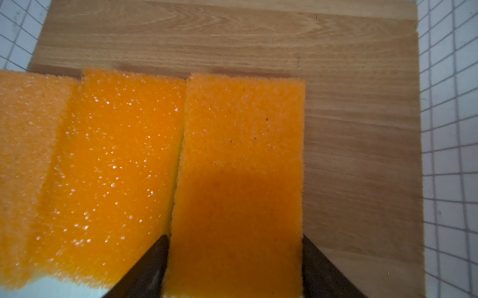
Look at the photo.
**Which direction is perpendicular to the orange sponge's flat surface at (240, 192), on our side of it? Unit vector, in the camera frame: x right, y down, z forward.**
x=0.01, y=-0.16, z=-0.99

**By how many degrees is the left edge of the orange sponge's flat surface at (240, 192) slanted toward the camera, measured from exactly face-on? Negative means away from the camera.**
1

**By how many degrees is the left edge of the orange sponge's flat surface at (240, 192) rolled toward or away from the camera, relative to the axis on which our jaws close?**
3° away

